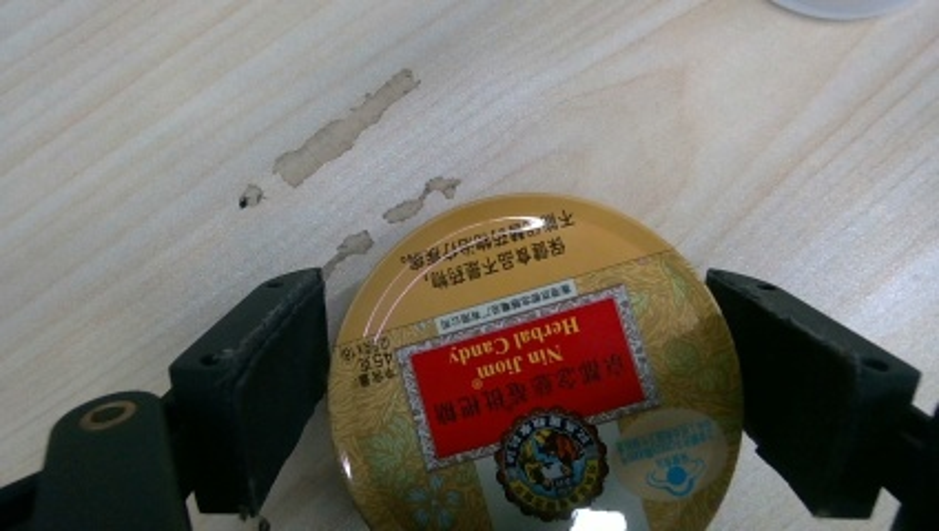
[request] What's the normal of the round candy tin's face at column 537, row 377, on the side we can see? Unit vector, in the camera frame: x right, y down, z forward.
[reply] (-0.03, -0.10, -0.99)
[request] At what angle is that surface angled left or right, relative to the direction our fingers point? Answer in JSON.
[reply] {"direction": "left", "degrees": 2}
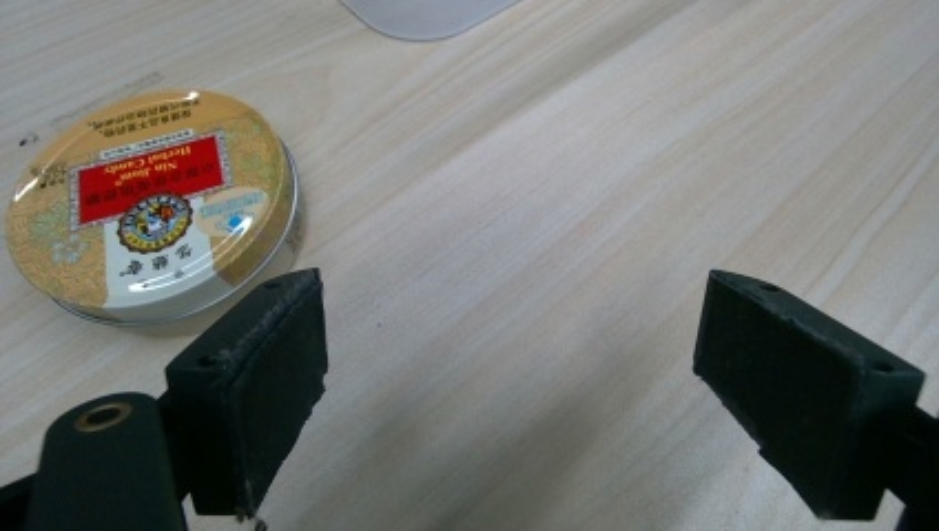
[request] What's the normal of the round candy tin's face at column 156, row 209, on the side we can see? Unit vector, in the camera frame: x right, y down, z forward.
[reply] (0.02, -0.44, -0.90)
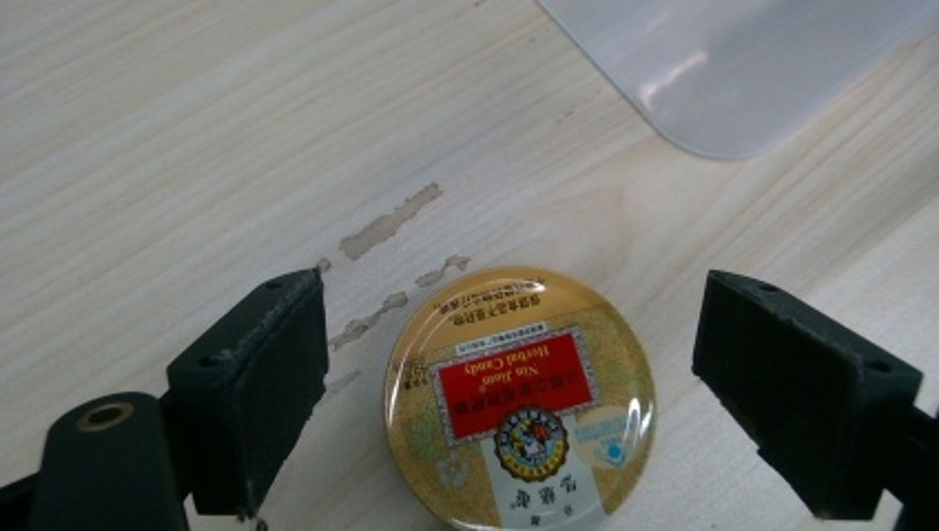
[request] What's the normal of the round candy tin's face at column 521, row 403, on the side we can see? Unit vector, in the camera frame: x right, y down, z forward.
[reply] (-0.01, -0.27, -0.96)
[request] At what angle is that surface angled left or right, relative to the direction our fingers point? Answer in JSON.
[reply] {"direction": "left", "degrees": 1}
